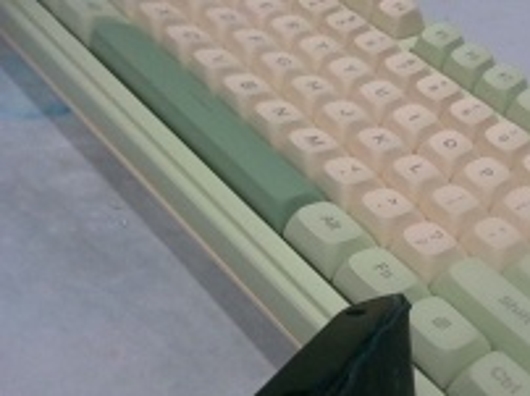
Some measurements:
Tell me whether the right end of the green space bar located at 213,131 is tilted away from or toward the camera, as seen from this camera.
toward

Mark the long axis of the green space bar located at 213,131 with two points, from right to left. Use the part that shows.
303,216 and 99,23

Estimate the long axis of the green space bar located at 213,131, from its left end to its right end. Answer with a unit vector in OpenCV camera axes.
(0.48, 0.51, -0.71)

